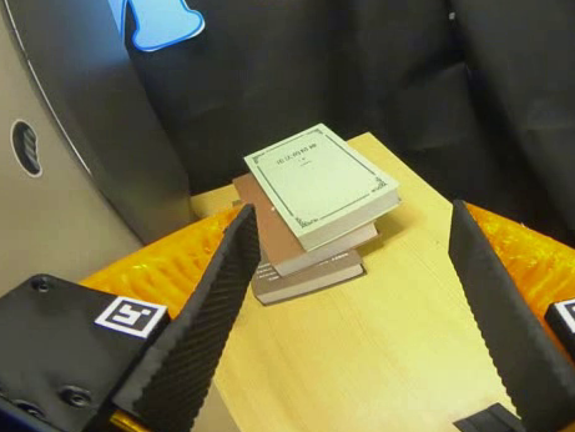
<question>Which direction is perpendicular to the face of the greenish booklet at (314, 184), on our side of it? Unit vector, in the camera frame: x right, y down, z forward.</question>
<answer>[-0.35, -0.59, -0.73]</answer>
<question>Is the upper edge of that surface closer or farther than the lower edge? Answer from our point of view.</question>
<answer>farther</answer>
